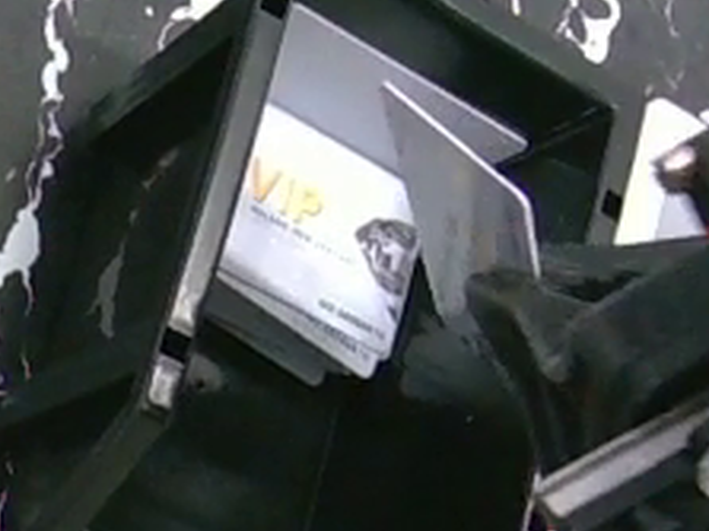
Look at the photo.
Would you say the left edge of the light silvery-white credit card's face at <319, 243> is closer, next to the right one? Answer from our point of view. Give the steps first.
Normal (right, down, forward): [0.67, -0.25, -0.70]
Result: yes
